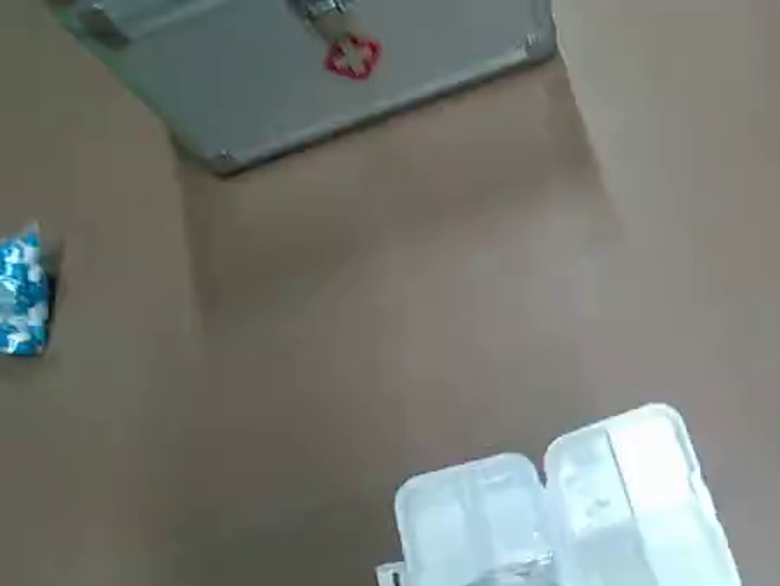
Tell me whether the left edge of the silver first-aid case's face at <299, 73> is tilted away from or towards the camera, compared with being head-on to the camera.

Towards the camera

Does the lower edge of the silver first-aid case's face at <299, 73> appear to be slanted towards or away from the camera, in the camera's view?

Away from the camera

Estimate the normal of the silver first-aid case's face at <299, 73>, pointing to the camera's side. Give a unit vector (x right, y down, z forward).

x=0.20, y=0.83, z=-0.52

